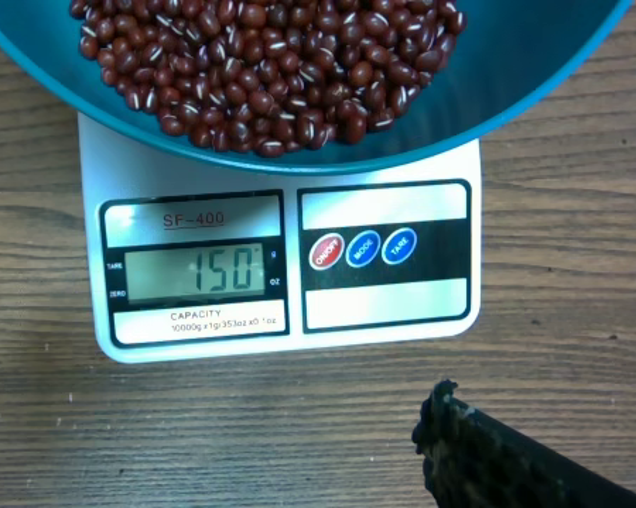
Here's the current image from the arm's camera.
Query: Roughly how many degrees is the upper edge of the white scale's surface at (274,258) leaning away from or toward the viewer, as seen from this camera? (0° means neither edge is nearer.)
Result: 6 deg toward the viewer
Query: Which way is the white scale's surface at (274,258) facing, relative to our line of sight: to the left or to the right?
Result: to the right
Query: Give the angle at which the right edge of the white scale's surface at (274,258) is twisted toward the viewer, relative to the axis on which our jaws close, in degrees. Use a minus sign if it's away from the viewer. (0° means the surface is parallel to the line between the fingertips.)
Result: -3
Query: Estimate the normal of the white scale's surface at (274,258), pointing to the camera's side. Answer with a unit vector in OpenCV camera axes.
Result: (0.28, 0.10, -0.95)
